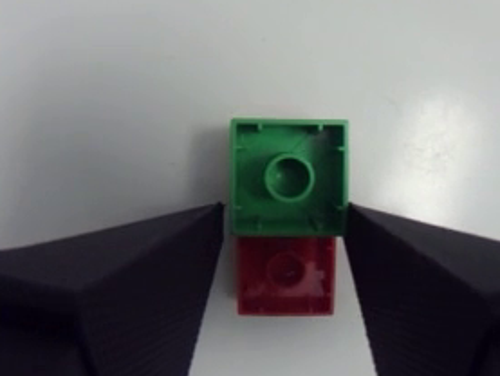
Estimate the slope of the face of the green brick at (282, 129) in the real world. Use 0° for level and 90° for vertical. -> 3°
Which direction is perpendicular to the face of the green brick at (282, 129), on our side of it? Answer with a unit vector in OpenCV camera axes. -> [-0.10, 0.06, -0.99]
